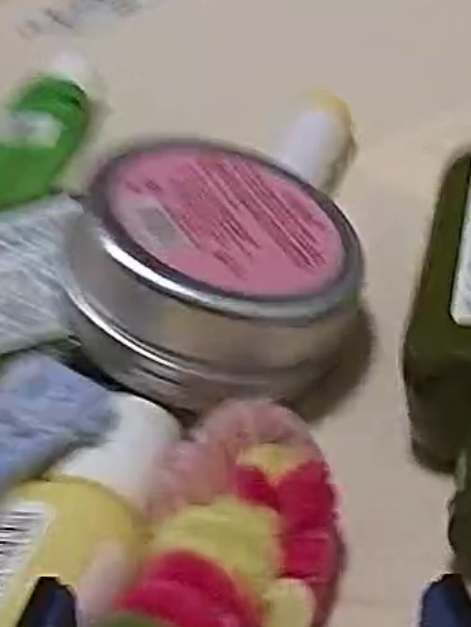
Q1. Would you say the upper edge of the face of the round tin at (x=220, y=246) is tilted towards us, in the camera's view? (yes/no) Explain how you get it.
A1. Normal (right, down, forward): x=0.25, y=-0.69, z=-0.68
Result: No.

